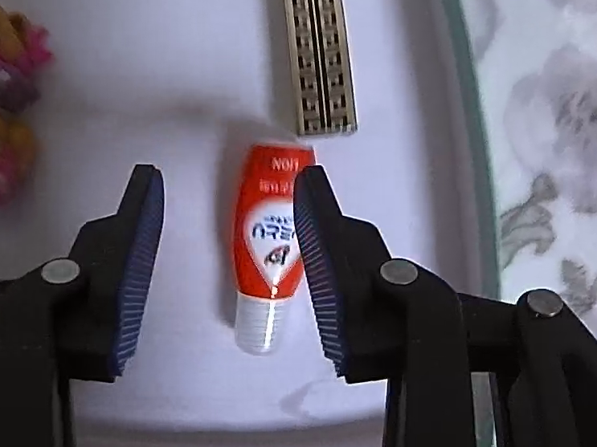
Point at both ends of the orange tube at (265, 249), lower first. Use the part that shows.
(260, 353) and (269, 144)
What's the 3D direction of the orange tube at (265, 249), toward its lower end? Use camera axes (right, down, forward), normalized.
x=-0.04, y=0.98, z=0.18
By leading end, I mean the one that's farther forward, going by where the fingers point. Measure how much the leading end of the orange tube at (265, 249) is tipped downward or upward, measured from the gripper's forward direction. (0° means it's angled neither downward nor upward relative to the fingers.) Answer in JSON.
{"direction": "up", "degrees": 66}
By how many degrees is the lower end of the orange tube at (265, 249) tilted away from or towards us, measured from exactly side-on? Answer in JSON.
{"direction": "away", "degrees": 14}
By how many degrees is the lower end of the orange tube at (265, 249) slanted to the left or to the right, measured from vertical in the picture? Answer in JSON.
{"direction": "left", "degrees": 3}
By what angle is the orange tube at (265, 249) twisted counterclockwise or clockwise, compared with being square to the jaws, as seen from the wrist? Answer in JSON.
{"direction": "CW", "degrees": 2}
